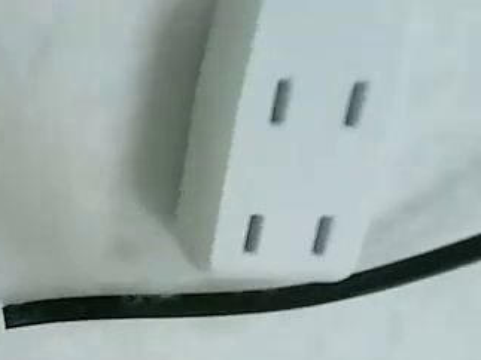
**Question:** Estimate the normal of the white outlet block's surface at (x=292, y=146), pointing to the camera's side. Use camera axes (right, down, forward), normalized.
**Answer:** x=0.33, y=0.22, z=-0.92

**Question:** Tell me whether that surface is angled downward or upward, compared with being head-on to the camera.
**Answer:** Downward

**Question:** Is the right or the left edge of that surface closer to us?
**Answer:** The left edge

